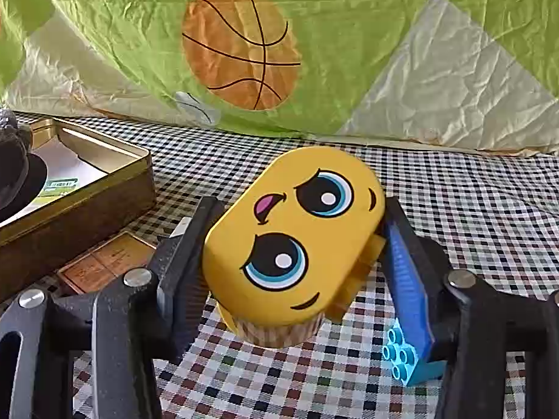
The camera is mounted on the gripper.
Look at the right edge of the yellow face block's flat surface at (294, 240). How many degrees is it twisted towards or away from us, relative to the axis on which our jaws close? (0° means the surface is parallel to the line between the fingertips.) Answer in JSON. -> {"direction": "away", "degrees": 2}
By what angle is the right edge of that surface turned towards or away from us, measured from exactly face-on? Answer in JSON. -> {"direction": "away", "degrees": 2}
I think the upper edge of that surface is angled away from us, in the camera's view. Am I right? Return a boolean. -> True
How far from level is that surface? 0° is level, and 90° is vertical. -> 25 deg
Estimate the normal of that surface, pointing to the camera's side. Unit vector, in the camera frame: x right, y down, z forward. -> [0.01, -0.54, -0.84]
